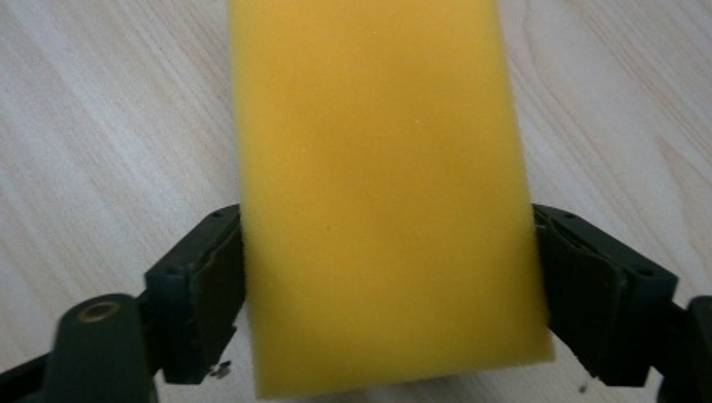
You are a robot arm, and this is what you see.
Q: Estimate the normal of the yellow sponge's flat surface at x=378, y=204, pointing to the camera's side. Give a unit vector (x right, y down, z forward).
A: x=0.01, y=-0.10, z=-1.00
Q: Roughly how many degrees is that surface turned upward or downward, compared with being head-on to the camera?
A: 5 degrees up
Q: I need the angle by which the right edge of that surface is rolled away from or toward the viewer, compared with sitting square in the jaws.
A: 0 degrees
